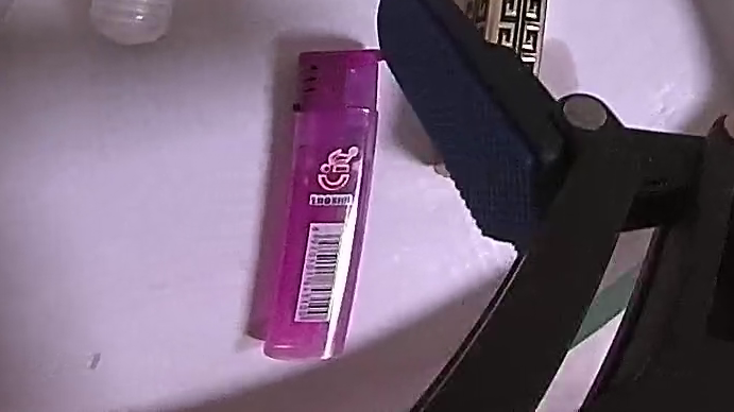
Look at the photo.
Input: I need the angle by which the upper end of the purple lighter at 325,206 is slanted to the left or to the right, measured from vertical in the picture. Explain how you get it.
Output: Ends: upper 338,49; lower 300,360
Result: to the right by 7 deg
